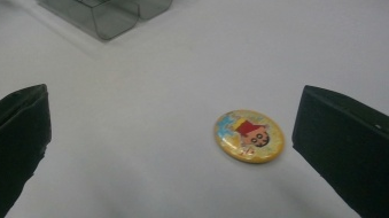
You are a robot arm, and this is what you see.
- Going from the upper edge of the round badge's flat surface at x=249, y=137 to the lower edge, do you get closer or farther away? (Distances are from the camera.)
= closer
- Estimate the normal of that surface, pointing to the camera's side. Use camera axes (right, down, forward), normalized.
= (0.04, -0.72, -0.70)
